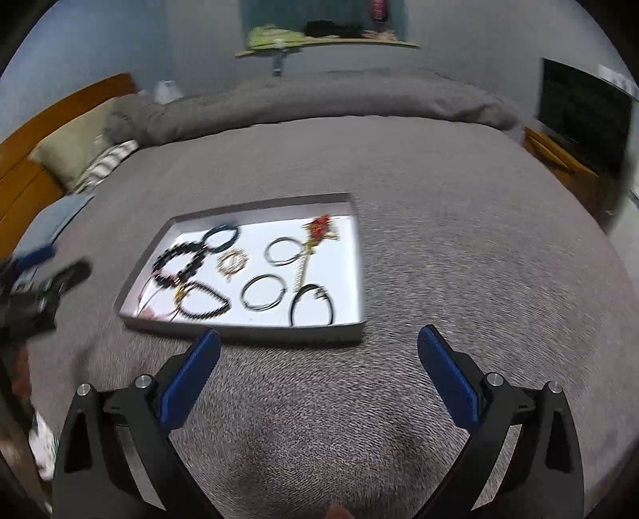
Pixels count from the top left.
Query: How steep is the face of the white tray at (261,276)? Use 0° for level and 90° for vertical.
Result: 1°
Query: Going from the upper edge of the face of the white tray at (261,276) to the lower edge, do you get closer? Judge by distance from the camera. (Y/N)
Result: Y
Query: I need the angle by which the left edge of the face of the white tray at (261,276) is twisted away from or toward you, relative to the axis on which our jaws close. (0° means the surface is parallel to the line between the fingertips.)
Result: 8° away
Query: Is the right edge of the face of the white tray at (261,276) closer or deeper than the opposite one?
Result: closer
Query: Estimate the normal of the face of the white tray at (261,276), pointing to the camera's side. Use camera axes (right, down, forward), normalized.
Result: x=-0.12, y=-0.69, z=-0.71
